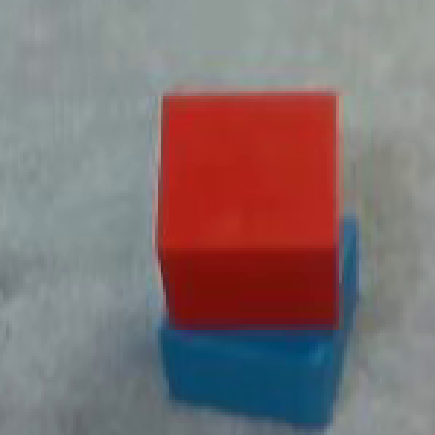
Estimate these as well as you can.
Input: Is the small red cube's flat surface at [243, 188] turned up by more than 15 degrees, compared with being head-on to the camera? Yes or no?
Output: Yes.
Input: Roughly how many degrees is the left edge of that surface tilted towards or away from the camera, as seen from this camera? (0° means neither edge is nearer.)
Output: 3 degrees away from the camera.
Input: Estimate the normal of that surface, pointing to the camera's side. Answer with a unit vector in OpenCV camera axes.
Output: x=-0.05, y=-0.47, z=-0.88
